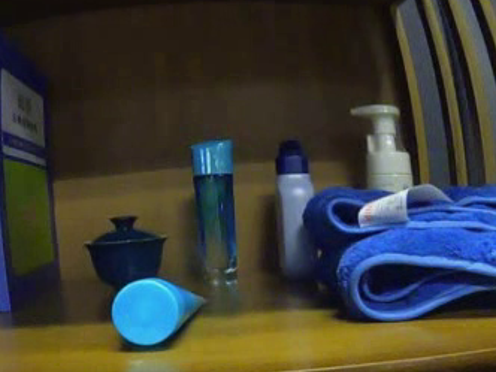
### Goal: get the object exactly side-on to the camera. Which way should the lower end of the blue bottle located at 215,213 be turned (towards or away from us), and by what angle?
Turn it 7° towards us.

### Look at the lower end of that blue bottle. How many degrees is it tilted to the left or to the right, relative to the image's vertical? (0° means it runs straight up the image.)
3° to the right.

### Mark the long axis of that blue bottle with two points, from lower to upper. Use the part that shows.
218,286 and 210,139

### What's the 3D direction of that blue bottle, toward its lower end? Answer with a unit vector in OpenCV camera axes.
x=0.03, y=1.00, z=0.06

